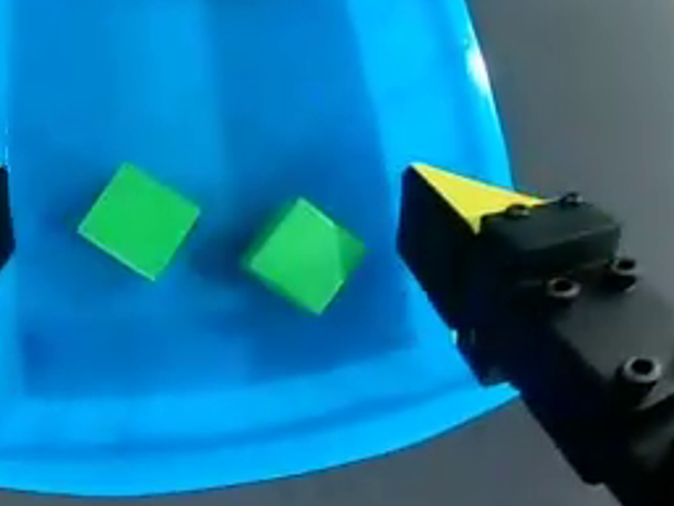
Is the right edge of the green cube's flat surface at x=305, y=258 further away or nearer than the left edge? further away
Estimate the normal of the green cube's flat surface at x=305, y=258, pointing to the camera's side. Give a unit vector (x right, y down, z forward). x=0.31, y=-0.04, z=-0.95
